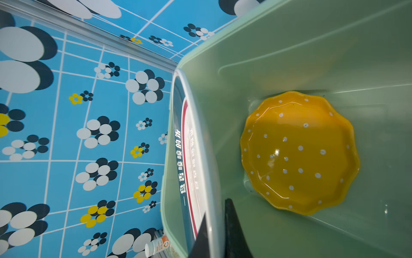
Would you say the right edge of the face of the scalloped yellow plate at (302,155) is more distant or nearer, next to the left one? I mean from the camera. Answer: nearer
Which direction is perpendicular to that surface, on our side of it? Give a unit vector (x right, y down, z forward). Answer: x=-0.78, y=-0.06, z=-0.63
